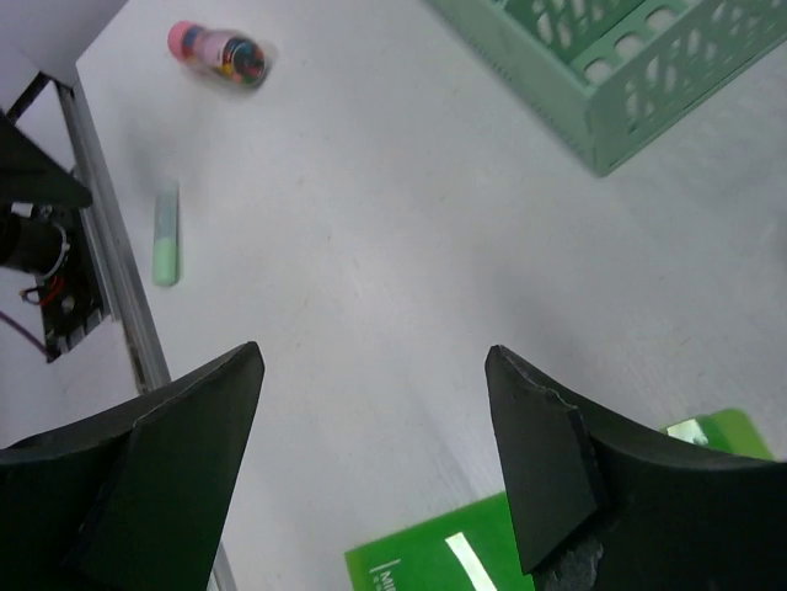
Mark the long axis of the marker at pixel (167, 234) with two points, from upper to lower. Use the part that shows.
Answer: (169, 180) and (165, 286)
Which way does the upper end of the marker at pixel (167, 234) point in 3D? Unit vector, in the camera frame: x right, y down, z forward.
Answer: (-0.16, -0.89, 0.42)
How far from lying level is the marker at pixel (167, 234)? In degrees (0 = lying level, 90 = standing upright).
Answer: 5°.
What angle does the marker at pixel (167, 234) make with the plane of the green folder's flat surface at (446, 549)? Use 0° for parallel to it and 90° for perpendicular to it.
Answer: 2°.
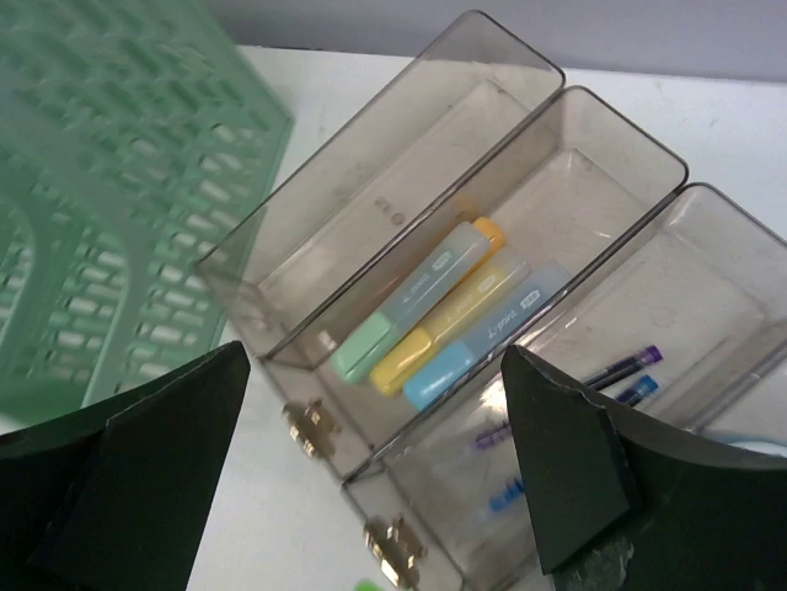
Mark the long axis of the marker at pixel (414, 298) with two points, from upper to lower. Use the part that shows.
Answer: (491, 221) and (338, 374)
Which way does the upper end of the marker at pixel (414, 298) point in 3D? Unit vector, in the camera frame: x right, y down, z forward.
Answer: (0.71, -0.71, 0.02)
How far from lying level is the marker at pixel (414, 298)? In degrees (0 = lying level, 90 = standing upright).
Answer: 3°.
